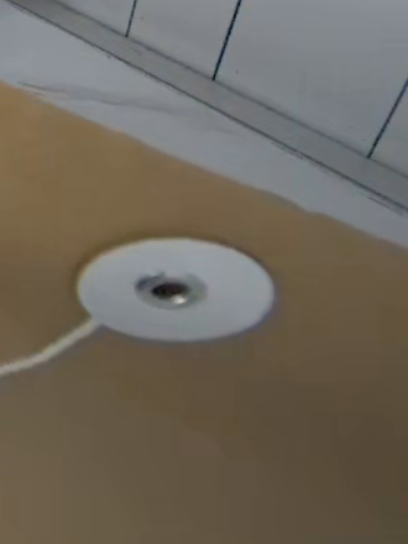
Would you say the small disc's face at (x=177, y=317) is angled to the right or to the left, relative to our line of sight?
Right.
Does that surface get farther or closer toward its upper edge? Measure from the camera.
Closer.
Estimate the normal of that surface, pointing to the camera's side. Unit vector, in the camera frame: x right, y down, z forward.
x=0.24, y=0.82, z=-0.52
